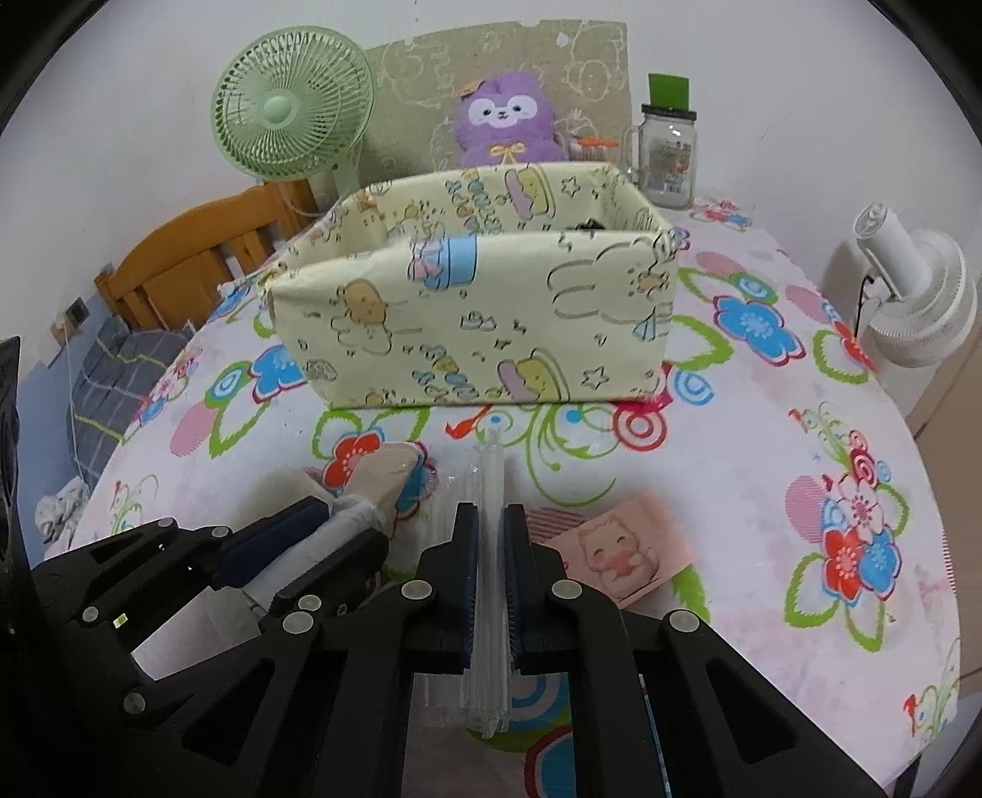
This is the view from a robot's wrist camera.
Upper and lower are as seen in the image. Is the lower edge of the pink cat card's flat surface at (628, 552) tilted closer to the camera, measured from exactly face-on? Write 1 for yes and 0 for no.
1
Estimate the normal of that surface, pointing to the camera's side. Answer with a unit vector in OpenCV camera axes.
x=-0.08, y=-0.67, z=-0.73
